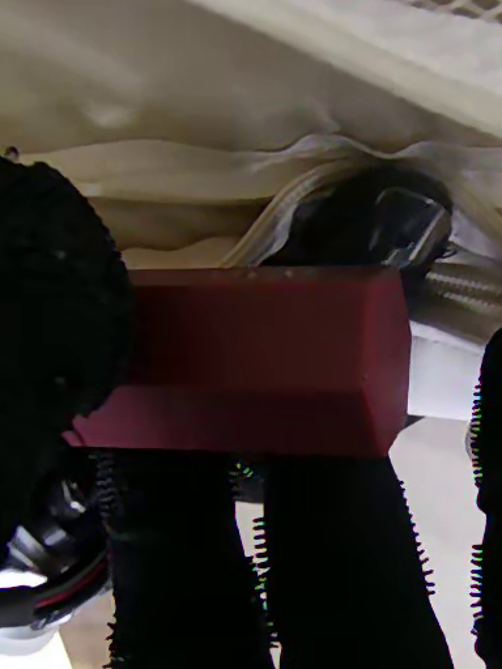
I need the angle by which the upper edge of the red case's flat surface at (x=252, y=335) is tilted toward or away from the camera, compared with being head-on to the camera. 11 deg away.
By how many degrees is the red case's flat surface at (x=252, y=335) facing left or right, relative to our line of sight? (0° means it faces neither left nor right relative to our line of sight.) 19 deg left.
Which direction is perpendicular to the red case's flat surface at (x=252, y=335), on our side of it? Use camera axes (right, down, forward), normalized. (-0.32, -0.19, -0.93)
